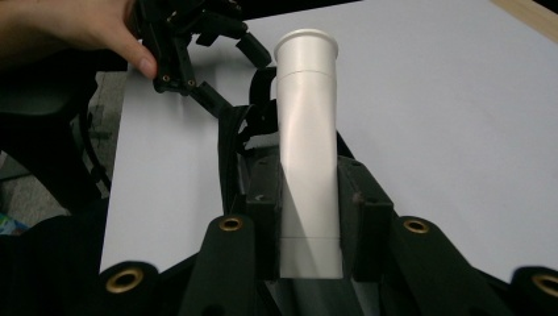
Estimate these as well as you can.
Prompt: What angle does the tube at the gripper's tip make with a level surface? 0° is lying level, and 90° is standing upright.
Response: 22 degrees

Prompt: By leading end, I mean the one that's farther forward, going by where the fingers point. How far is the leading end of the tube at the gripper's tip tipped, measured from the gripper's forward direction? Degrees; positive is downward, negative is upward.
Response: -57

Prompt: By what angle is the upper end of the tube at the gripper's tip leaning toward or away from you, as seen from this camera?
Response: away by 18 degrees

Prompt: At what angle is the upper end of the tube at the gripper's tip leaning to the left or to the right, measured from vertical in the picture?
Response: left by 2 degrees

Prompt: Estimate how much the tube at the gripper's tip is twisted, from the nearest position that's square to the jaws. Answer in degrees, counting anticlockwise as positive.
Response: 1

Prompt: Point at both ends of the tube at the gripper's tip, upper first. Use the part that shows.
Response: (302, 29) and (313, 277)

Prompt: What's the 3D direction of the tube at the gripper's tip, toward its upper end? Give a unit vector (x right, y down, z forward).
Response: x=-0.01, y=-0.97, z=0.26

